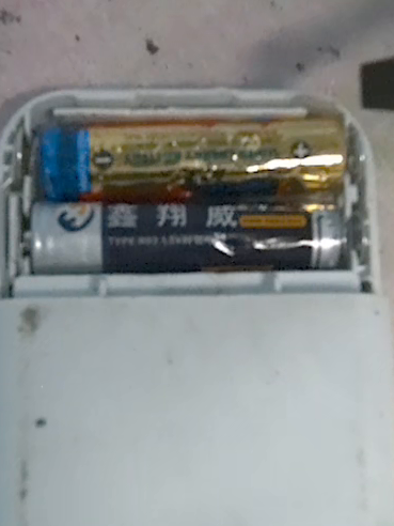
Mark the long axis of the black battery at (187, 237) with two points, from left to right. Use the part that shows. (29, 236) and (345, 238)
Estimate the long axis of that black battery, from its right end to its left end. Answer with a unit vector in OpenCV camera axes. x=-1.00, y=0.00, z=-0.06
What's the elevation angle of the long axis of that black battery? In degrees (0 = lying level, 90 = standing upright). 1°
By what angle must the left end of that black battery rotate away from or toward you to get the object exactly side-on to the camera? turn it away from me by 3°
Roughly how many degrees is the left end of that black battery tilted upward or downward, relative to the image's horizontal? 0°
